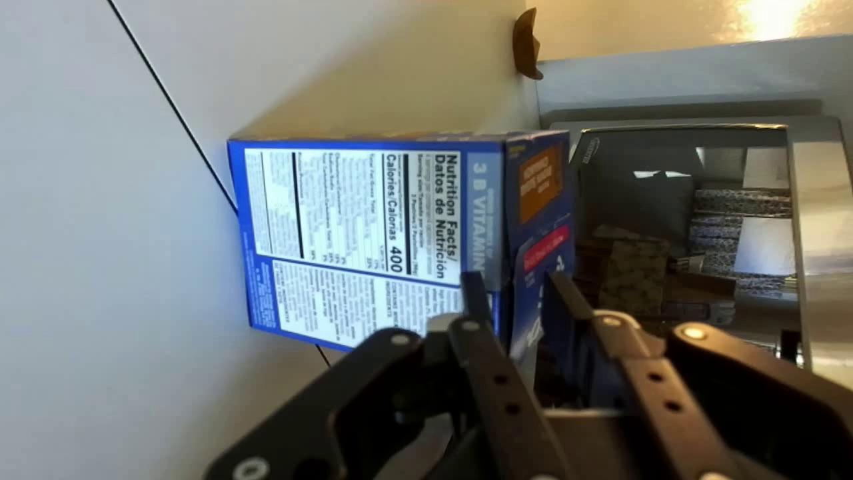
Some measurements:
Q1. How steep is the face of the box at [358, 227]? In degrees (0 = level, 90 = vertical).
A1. 89°

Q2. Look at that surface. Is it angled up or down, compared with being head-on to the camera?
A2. down

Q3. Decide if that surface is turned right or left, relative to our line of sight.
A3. left

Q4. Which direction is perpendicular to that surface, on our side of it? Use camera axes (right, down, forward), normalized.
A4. [-0.49, 0.24, -0.84]

